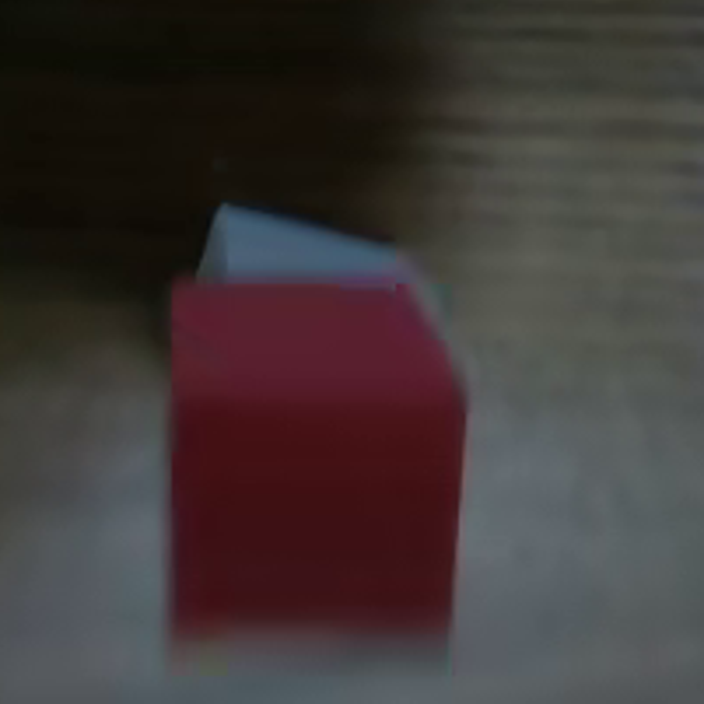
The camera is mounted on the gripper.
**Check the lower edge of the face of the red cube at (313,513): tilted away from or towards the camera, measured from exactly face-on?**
away

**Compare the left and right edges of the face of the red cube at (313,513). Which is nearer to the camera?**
left

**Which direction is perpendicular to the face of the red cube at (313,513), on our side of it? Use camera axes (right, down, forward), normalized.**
x=0.17, y=0.31, z=-0.93

